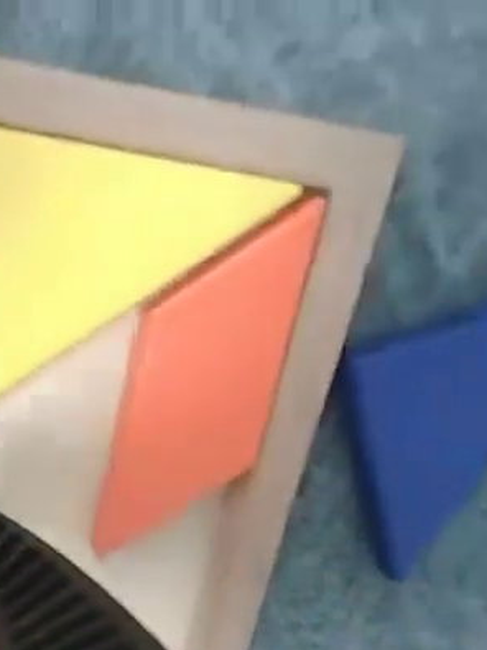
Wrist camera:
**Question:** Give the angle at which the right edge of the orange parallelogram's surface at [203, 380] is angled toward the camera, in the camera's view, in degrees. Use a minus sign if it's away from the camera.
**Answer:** -17

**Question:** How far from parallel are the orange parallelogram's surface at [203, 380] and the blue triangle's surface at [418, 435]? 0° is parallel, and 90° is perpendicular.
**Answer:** 2 degrees

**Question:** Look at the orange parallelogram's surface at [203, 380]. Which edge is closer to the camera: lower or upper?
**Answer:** upper

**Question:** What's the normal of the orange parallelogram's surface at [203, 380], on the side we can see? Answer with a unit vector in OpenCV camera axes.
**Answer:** [0.32, 0.20, -0.93]

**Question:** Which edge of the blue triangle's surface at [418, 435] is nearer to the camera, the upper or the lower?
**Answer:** upper

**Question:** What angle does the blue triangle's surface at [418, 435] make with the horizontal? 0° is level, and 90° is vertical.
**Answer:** 1 degree

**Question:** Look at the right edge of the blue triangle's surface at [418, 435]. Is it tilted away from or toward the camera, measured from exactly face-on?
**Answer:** away

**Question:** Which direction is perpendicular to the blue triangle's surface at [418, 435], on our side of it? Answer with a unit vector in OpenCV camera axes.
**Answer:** [0.34, 0.17, -0.93]

